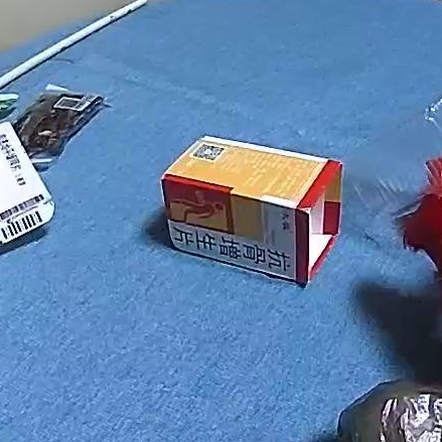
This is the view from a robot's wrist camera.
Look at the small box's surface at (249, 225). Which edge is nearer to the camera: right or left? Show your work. Normal (right, down, forward): [-0.45, 0.53, -0.72]
Result: right
